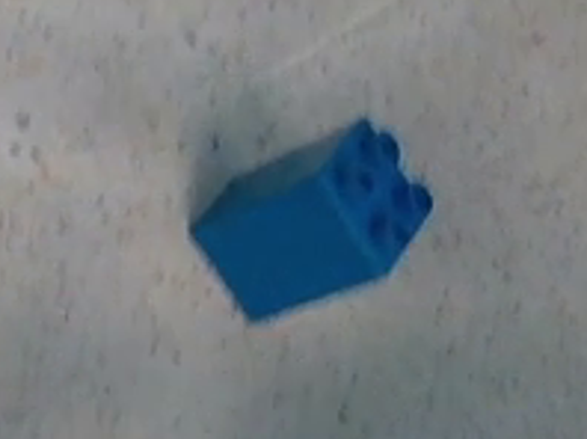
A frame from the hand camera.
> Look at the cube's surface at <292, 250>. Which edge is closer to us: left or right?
the right edge
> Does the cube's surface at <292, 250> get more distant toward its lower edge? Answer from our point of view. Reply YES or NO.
YES
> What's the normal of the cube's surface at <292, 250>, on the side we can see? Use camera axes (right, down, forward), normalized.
(-0.34, 0.48, -0.80)
